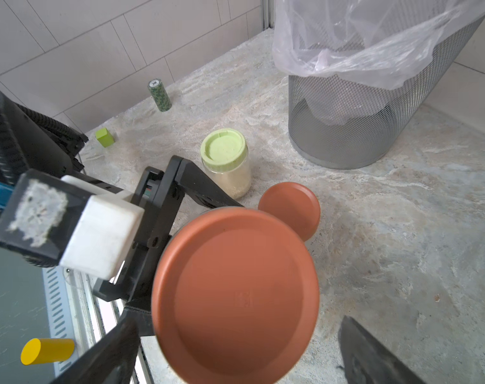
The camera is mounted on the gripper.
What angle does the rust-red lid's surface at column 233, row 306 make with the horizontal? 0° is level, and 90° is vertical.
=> 36°
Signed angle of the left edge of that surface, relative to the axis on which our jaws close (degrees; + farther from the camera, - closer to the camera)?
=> -13
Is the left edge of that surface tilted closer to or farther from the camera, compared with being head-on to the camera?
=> closer to the camera
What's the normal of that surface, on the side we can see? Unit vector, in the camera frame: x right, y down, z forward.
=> [0.25, -0.09, -0.96]
